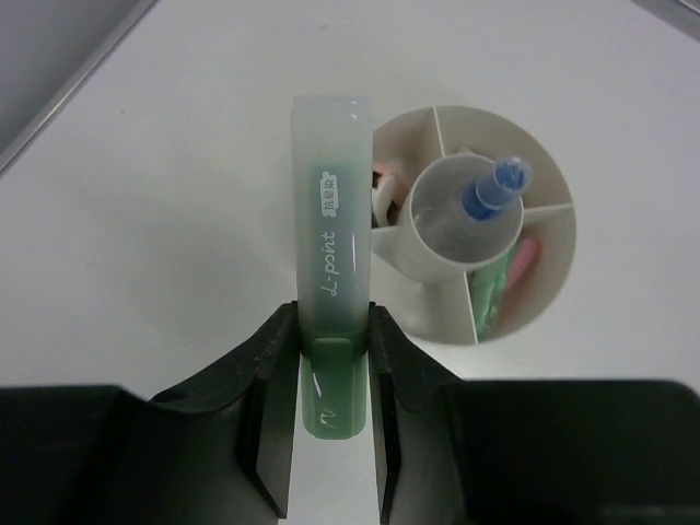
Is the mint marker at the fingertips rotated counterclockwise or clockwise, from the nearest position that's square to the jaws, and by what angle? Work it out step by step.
Ends: upper (x=334, y=96); lower (x=334, y=439)
Axis, lower to upper (right, down, forward): [0.01, -0.96, -0.27]
Fingers: [0.00, -0.76, 0.65]
Result: 1 deg clockwise
